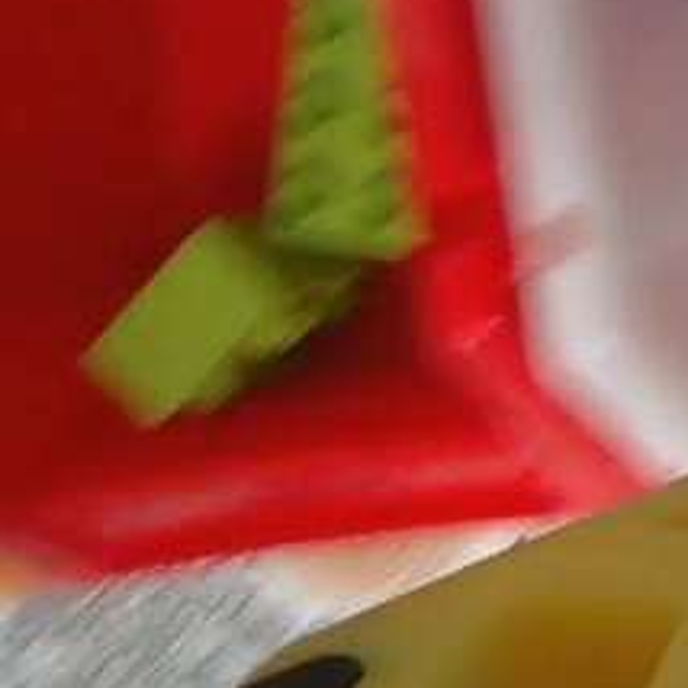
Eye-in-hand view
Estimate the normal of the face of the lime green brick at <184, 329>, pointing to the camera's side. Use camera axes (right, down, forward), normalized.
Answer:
(-0.52, 0.21, -0.83)
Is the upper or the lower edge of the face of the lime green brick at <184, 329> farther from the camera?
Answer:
the lower edge
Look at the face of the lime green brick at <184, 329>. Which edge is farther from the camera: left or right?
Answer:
the left edge
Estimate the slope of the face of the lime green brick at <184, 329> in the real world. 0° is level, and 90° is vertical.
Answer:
3°
